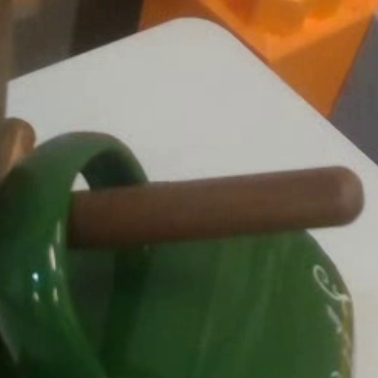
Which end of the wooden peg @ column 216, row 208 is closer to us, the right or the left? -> the right end
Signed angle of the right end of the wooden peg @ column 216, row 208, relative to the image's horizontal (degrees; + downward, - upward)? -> -5
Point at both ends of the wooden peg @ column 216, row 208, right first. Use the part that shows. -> column 363, row 196 and column 66, row 221
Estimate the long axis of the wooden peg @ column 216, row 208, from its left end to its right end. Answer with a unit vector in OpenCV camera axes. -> [0.90, -0.09, -0.42]
